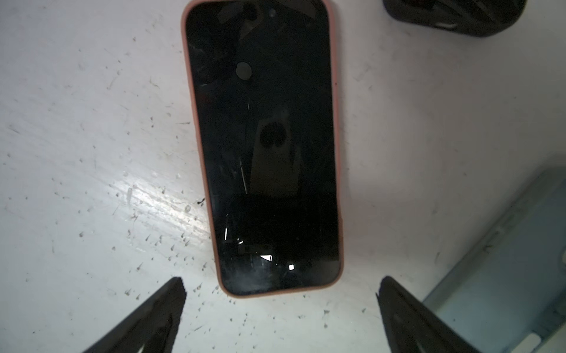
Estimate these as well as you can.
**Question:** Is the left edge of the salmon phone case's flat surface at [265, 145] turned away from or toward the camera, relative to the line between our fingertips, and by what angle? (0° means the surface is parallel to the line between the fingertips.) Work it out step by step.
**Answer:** Normal (right, down, forward): (0.06, 0.16, -0.99)
Line between the fingertips: (1.00, 0.00, 0.01)
Result: toward the camera by 3 deg

